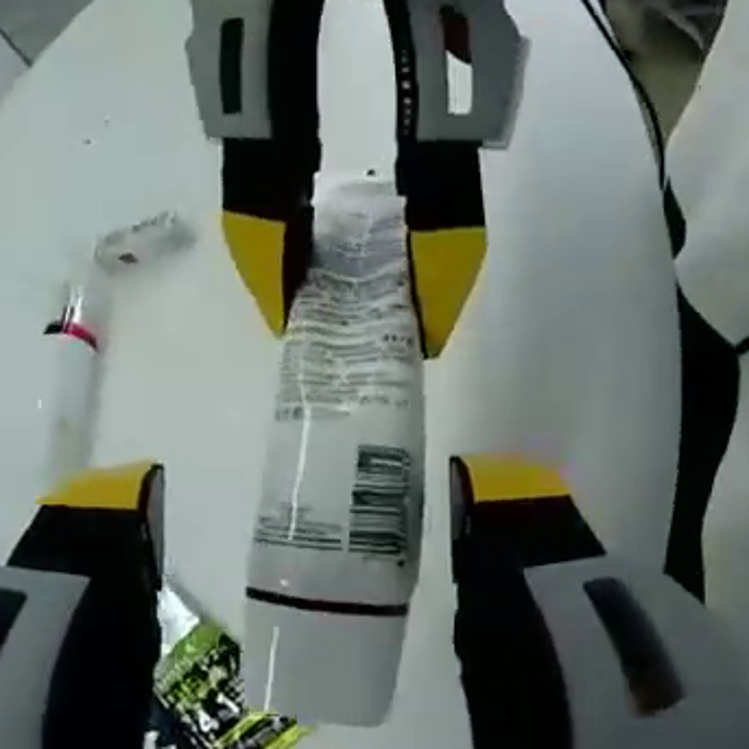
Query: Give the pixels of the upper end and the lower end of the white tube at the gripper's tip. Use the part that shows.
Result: (360, 181) and (308, 722)
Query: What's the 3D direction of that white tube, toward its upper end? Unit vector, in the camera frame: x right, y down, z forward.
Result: [0.03, -0.90, 0.43]
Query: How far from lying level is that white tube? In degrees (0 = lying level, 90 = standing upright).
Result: 9°
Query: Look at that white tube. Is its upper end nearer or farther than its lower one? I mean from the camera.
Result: farther
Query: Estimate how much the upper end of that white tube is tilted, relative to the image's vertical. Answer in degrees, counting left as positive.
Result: -5
